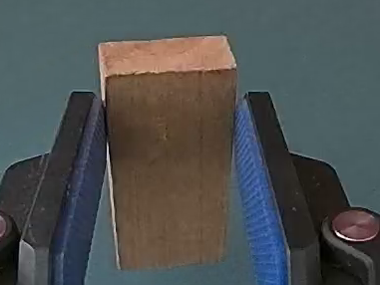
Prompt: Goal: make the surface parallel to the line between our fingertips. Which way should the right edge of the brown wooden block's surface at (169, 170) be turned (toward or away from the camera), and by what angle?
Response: turn it toward the camera by 7°

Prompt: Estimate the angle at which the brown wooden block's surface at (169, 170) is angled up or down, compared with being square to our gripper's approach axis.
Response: down by 2°

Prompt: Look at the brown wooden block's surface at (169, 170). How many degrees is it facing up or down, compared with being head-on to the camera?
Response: down by 37°

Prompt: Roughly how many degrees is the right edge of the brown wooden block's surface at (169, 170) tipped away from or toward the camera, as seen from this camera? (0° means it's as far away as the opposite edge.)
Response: away from the camera by 9°

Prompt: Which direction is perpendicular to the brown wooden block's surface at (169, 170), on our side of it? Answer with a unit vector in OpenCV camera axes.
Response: (0.15, 0.56, -0.81)

